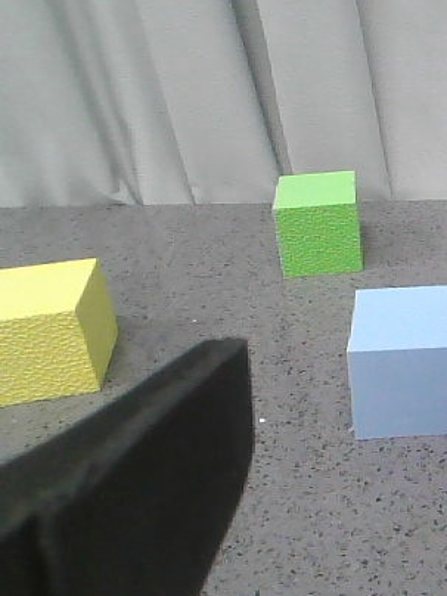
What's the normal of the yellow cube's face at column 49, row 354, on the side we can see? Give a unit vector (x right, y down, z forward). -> [-0.01, 0.53, -0.85]
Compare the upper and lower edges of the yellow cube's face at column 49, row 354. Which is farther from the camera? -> Lower.
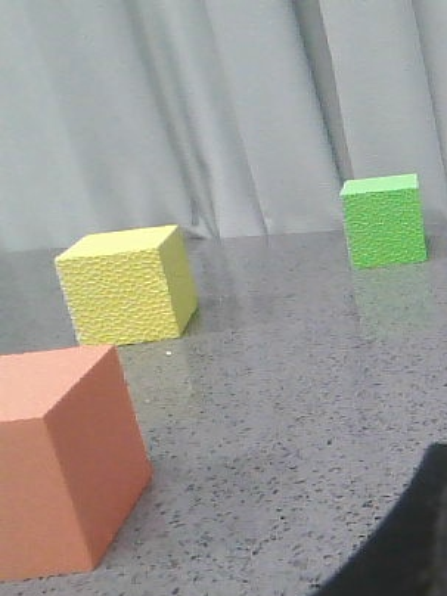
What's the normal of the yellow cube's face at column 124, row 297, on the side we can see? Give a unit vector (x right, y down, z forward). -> [-0.12, 0.33, -0.94]
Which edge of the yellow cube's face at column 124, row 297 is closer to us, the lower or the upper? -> Upper.
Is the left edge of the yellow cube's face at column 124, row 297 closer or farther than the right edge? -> Farther.
